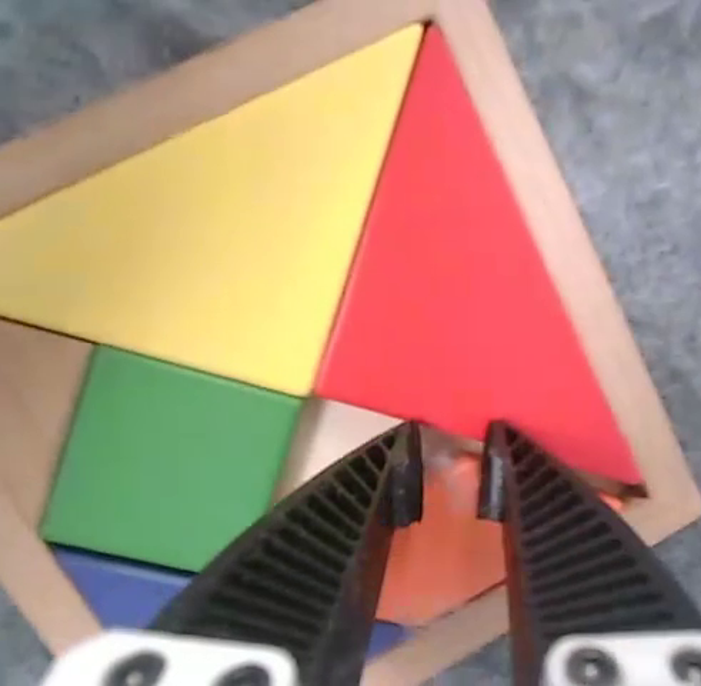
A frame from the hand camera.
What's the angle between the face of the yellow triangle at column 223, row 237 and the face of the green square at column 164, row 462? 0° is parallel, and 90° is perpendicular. 3°
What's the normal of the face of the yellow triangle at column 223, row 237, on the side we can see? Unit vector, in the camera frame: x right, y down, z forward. (0.01, 0.08, -1.00)
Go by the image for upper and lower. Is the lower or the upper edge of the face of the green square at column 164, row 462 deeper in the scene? Lower
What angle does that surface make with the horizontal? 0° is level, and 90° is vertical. 1°
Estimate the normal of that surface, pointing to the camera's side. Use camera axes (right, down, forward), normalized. (0.00, 0.12, -0.99)
